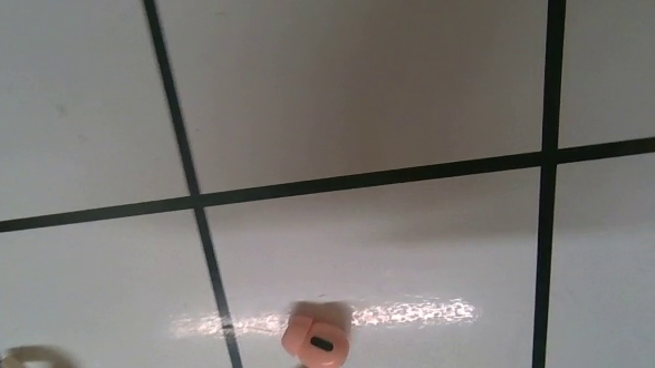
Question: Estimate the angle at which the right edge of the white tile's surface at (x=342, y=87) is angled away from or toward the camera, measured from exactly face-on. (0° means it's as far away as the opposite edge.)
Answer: 3 deg toward the camera

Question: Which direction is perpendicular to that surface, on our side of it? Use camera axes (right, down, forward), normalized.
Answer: (-0.09, 0.20, -0.98)

